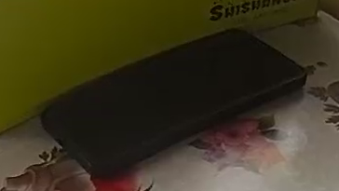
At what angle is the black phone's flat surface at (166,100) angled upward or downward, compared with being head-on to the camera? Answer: up by 51 deg
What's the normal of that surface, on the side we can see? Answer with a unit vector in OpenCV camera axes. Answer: x=-0.02, y=-0.78, z=-0.62
